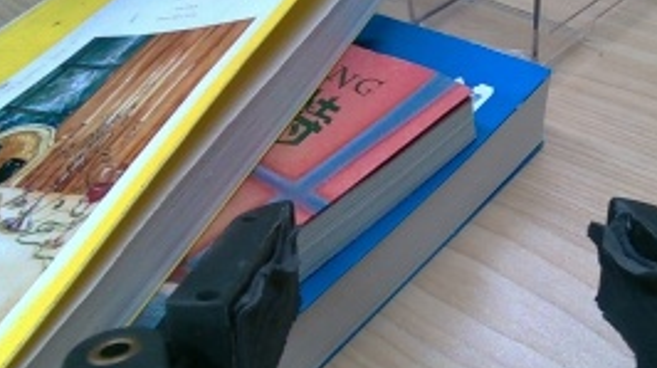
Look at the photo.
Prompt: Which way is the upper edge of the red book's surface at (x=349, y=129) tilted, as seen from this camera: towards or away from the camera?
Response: away

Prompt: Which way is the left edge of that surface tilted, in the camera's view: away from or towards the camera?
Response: away

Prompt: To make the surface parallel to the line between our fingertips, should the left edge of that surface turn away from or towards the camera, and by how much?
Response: turn it 13° towards the camera

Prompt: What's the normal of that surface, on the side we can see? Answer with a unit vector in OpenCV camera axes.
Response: [-0.32, -0.69, -0.65]

